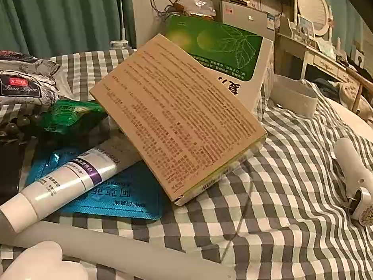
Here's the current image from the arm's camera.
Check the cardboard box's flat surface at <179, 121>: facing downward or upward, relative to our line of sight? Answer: Upward.
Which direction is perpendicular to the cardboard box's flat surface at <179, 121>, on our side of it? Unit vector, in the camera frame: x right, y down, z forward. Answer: x=-0.16, y=-0.28, z=-0.95
